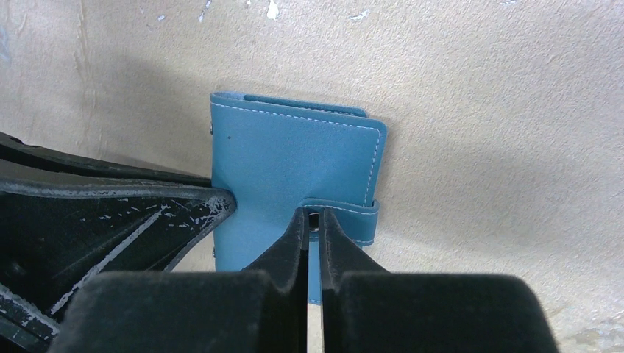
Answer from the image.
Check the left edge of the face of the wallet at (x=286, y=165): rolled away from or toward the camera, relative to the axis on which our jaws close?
away

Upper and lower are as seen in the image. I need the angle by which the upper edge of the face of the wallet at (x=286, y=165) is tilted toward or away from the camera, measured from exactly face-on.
22° toward

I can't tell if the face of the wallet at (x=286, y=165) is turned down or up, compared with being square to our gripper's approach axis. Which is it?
up

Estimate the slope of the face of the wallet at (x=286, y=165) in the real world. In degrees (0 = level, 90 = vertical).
2°

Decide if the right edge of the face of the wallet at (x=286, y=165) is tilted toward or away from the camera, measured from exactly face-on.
toward

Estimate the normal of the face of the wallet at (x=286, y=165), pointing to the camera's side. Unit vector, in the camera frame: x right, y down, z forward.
x=-0.19, y=0.39, z=-0.90

